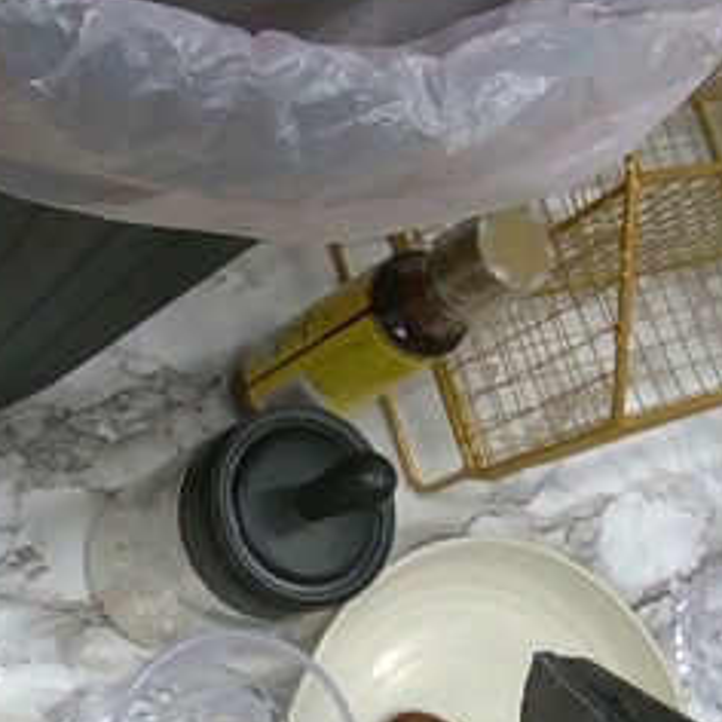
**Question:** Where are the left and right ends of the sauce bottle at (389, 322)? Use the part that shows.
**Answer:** (239, 407) and (547, 233)

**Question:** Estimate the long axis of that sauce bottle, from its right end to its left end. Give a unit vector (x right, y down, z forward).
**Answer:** x=-0.58, y=0.31, z=0.75

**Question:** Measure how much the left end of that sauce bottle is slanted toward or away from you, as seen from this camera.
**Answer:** away from me by 48 deg

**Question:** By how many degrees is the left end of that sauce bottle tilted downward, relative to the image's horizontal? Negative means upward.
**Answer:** 29

